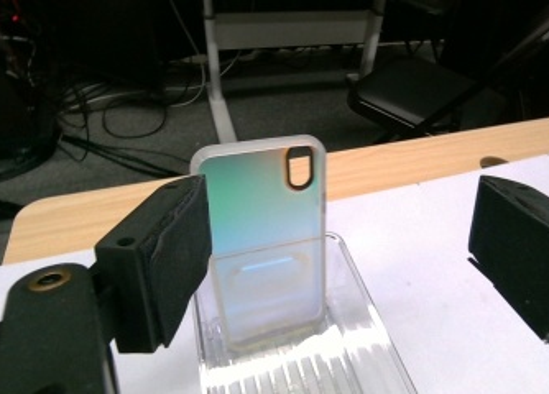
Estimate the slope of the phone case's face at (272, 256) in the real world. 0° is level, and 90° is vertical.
75 degrees
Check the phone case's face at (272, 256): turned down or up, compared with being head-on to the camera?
Down
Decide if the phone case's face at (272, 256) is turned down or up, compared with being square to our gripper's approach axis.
Down
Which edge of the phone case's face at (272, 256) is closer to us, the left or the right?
The left edge
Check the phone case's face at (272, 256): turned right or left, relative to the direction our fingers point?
Right
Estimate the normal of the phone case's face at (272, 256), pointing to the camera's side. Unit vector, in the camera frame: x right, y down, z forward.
x=0.20, y=0.49, z=-0.85
